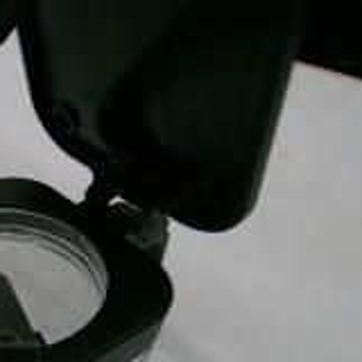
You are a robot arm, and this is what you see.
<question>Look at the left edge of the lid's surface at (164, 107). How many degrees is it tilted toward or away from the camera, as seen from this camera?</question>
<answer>Away by 39°.</answer>
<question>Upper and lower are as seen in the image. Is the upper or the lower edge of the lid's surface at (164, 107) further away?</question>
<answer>Lower.</answer>
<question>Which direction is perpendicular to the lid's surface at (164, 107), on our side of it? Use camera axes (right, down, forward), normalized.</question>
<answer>(-0.58, 0.44, -0.69)</answer>
